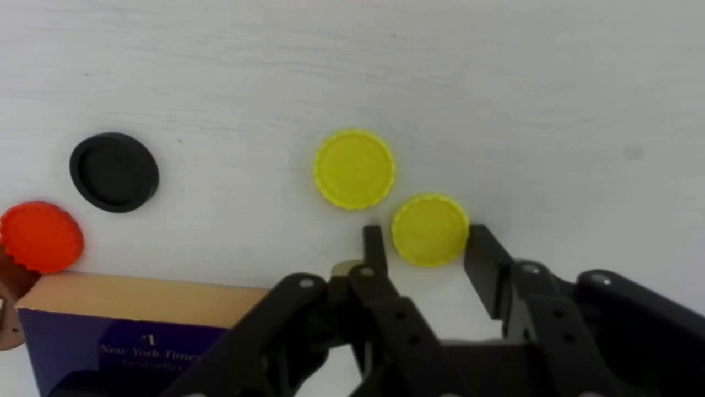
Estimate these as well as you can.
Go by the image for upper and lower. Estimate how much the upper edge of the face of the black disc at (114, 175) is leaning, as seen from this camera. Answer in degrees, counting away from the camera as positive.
-23
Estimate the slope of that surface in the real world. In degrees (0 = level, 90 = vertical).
1 deg
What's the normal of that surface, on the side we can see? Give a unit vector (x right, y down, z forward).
(-0.05, 0.38, -0.92)
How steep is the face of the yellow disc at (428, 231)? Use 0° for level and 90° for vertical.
5 deg
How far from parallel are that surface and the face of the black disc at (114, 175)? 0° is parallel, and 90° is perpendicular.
6 deg
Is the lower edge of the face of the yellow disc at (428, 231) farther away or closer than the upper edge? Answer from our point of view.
farther away
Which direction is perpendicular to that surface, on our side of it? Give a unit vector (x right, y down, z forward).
(-0.01, 0.29, -0.96)
